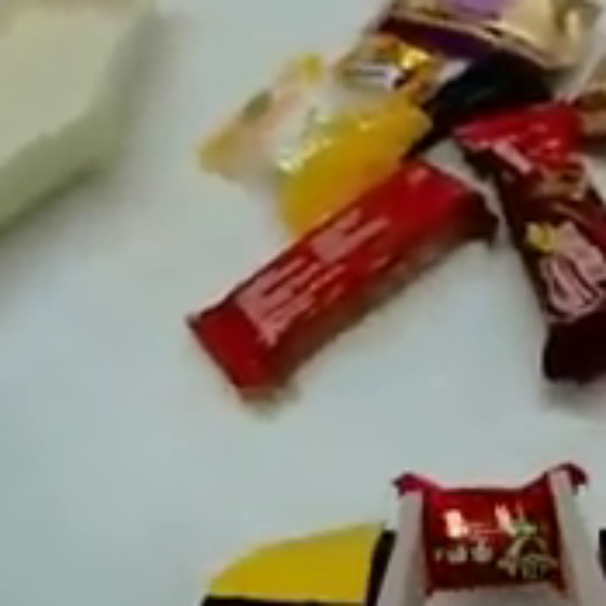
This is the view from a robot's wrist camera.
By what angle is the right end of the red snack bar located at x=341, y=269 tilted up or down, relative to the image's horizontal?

37° up

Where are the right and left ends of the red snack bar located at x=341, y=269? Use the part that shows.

x=465, y=176 and x=218, y=364

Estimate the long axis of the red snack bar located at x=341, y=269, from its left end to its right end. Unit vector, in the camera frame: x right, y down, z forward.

x=0.80, y=-0.60, z=0.04

